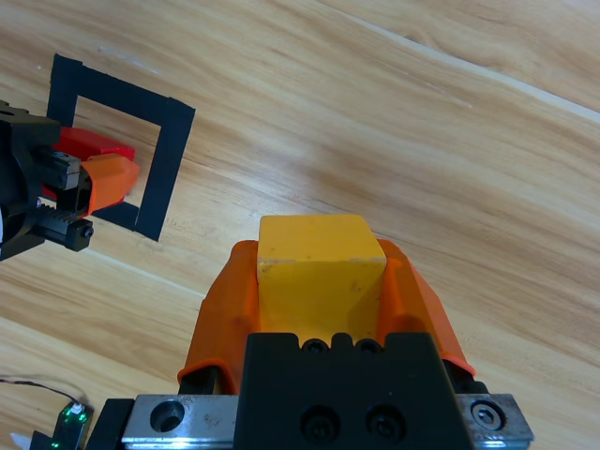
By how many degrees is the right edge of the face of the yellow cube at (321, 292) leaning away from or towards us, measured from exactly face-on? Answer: Away from us by 5 deg
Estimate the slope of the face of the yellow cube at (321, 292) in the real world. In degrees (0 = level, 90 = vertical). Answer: 12 deg
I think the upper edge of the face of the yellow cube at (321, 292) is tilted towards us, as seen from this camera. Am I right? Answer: Yes
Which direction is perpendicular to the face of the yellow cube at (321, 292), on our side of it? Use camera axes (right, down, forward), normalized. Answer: [0.03, 0.43, -0.90]
